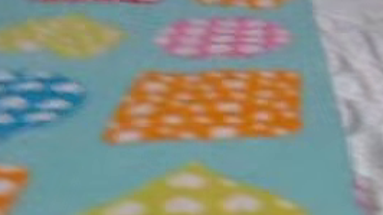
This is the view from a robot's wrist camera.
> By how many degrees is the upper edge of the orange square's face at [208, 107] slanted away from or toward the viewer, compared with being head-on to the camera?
69 degrees away
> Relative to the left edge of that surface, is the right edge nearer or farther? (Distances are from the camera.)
nearer
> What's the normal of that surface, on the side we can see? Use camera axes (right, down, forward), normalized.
[-0.11, -0.93, -0.36]
